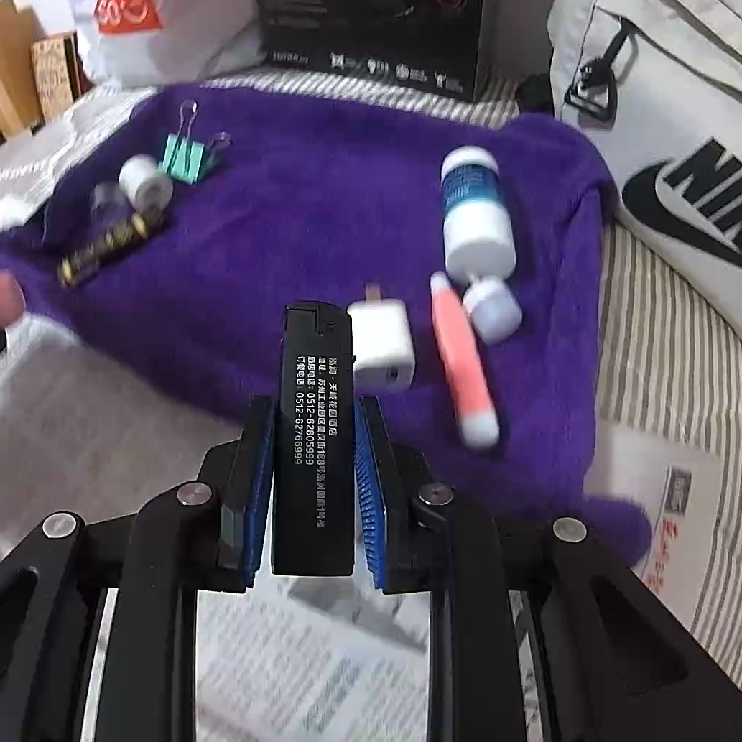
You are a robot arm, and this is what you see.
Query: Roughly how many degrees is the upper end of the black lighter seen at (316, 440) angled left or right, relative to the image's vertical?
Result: 1° right
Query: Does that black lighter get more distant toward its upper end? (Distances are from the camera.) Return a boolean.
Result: True
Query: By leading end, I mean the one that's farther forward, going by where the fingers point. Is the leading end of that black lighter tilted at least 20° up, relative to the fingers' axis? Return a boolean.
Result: True
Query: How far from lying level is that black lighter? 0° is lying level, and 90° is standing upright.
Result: 4°
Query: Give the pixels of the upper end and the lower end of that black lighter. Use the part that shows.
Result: (319, 302) and (312, 576)
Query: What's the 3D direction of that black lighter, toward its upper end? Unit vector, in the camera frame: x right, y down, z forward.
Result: x=-0.04, y=-0.92, z=0.39
